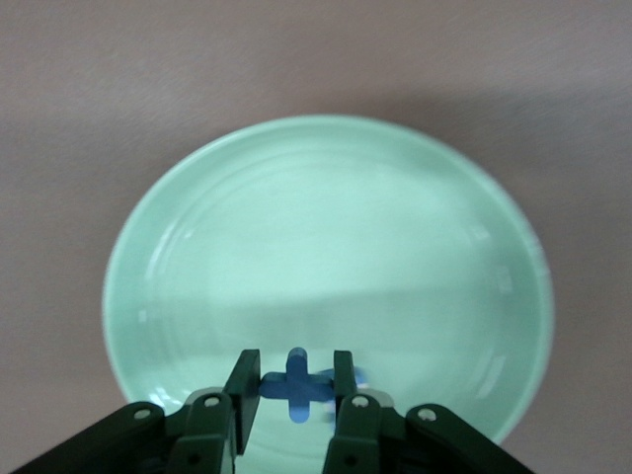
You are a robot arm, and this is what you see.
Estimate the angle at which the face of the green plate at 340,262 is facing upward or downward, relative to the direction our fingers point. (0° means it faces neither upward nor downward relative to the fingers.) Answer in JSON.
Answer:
{"direction": "down", "degrees": 14}
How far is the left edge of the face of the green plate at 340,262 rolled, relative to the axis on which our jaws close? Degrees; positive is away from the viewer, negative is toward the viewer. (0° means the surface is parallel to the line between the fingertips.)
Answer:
3
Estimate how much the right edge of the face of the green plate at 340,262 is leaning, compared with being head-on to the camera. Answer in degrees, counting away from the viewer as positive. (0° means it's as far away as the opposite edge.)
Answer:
0
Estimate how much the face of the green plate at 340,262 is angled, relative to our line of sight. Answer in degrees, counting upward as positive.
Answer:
-22
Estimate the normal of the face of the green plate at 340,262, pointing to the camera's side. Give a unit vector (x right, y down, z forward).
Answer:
(-0.06, 0.32, -0.95)
